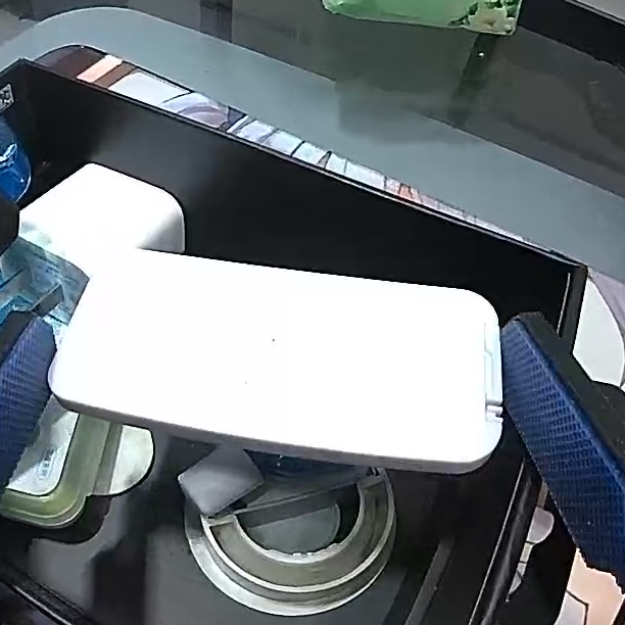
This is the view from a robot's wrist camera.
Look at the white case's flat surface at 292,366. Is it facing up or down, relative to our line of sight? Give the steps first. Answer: Normal (right, down, forward): (0.02, -0.42, -0.91)
Result: Up.
